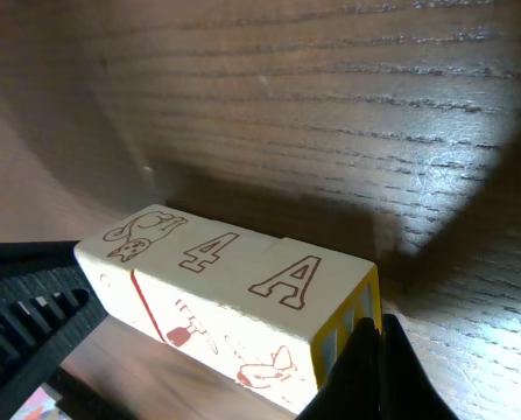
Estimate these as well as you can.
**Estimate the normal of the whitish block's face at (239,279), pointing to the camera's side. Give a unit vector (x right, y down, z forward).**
(-0.21, -0.85, -0.47)

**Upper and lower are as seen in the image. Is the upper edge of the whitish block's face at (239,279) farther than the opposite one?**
yes

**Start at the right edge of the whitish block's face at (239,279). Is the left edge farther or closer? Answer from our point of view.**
farther

